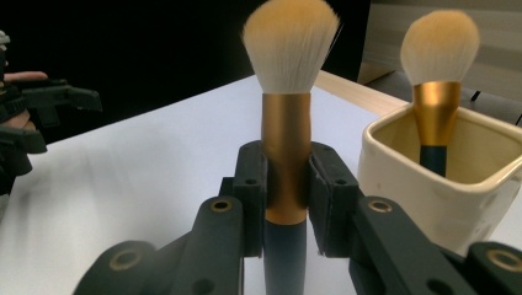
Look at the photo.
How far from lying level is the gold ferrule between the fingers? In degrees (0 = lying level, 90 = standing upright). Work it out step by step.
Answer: Ends: lower (288, 224); upper (287, 93)
Axis, upper to lower (right, down, forward): [0.04, 0.94, 0.34]
Up: [-0.13, -0.80, -0.59]
Result: 73 deg.
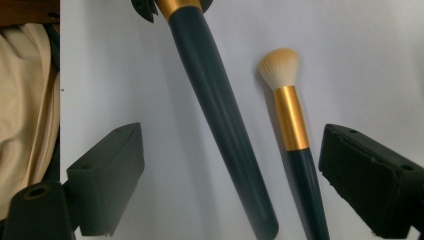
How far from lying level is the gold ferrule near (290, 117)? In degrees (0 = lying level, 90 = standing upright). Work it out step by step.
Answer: Ends: lower (298, 149); upper (283, 86)
Axis, upper to lower (right, down, forward): [0.21, 0.98, -0.04]
Up: [-0.04, -0.13, -0.99]
Result: 5 deg.
